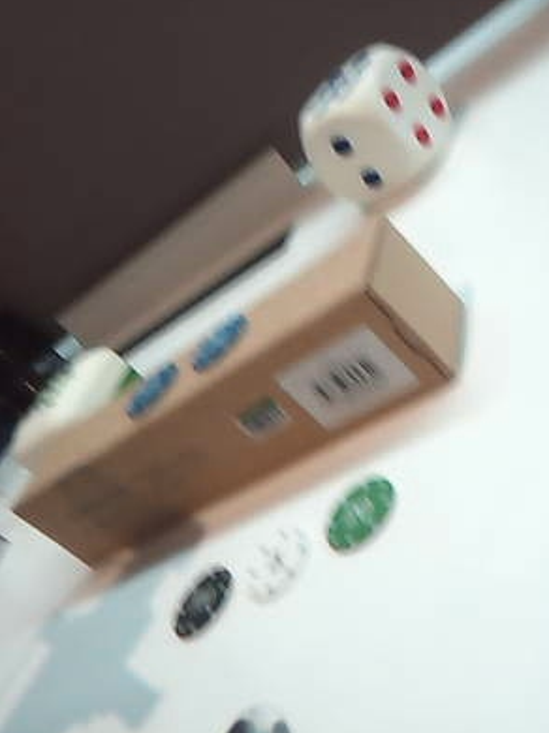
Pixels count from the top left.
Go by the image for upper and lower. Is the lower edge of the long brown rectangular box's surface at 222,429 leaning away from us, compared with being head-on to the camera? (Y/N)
Y

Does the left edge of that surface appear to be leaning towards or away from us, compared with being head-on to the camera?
Away

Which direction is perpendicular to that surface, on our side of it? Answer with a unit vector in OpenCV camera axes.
[-0.25, 0.61, -0.75]

